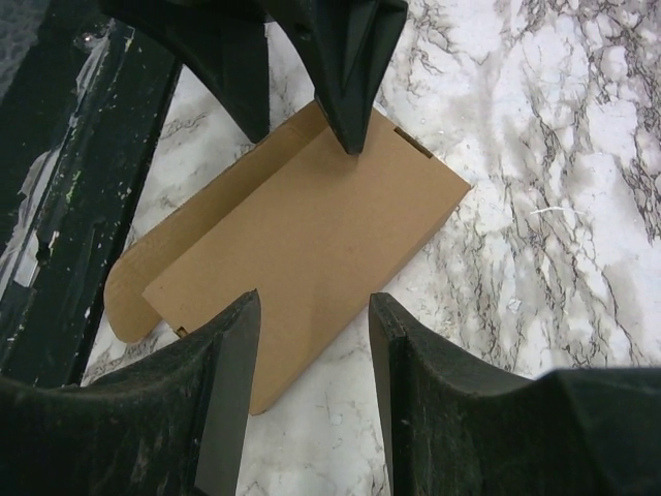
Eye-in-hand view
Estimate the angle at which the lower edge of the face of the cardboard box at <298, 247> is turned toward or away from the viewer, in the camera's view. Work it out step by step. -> Normal (right, down, forward): (0.01, -0.32, -0.95)
Result: 19 deg toward the viewer.
